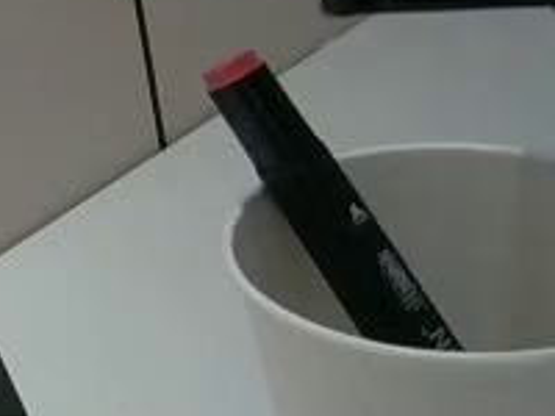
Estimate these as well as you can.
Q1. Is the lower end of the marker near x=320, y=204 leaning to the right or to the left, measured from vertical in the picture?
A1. to the right

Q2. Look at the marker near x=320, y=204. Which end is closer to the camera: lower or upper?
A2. the upper end

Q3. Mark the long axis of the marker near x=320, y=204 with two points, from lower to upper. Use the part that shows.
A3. x=425, y=361 and x=226, y=62

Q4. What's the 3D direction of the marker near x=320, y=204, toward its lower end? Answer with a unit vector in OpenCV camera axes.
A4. x=0.48, y=0.86, z=0.16

